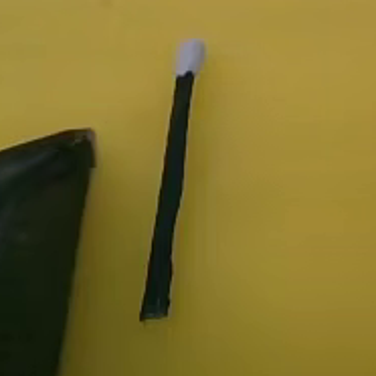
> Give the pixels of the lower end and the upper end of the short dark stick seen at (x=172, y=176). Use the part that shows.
(x=153, y=321) and (x=190, y=38)
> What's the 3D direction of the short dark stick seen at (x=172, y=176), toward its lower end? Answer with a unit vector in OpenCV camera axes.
x=-0.10, y=0.92, z=-0.39
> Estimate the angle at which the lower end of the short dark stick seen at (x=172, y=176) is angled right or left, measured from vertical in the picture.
7 degrees left.
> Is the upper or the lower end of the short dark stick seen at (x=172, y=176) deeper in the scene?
Upper.
